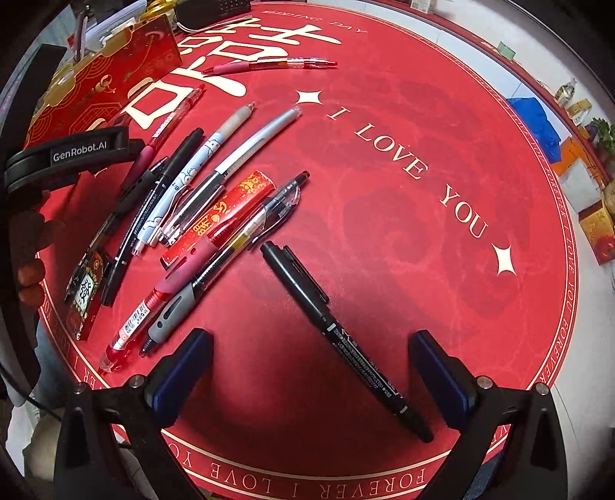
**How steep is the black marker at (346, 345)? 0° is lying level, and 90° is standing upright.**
1°

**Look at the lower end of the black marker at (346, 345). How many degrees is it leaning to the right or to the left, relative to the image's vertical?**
39° right

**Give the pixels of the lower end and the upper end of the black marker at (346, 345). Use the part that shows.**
(429, 443) and (265, 241)

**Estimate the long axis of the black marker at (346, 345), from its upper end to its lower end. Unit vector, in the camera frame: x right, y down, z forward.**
[0.61, 0.76, -0.23]

